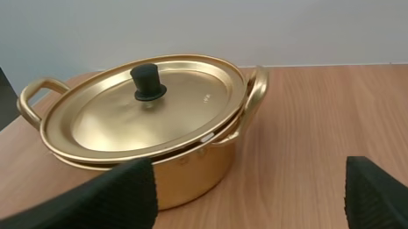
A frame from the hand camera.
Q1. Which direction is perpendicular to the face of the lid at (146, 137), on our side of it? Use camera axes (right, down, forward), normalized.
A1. x=-0.19, y=-0.82, z=-0.54

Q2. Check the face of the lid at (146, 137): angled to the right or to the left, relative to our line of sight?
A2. to the left

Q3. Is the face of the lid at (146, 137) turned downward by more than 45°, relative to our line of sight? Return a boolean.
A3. false

